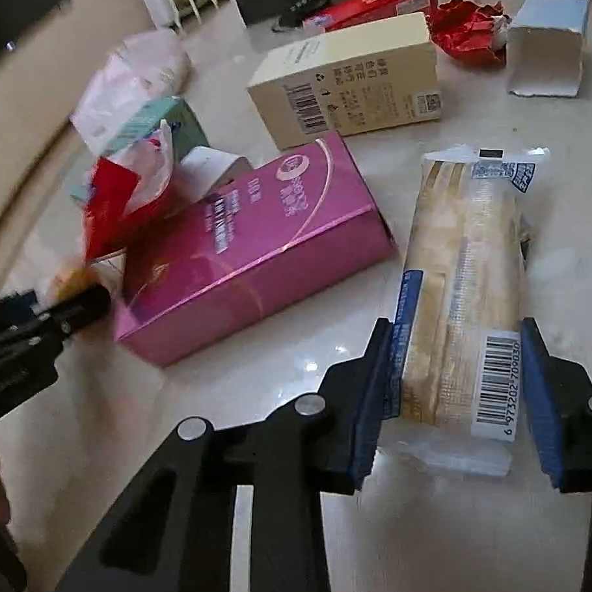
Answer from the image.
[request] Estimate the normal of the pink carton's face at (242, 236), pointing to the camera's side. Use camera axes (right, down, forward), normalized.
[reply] x=-0.41, y=-0.44, z=-0.80
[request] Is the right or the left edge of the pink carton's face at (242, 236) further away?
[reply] the left edge
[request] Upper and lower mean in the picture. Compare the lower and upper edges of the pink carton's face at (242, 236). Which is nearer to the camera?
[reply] the lower edge
